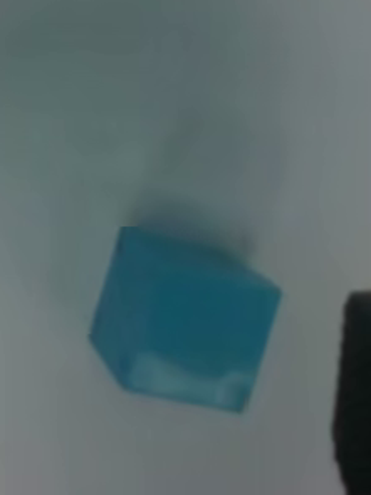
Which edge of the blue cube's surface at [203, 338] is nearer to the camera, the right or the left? The left edge
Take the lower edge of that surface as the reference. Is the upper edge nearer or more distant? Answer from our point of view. Nearer
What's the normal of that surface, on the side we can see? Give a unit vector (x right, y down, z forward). (0.34, 0.22, -0.91)
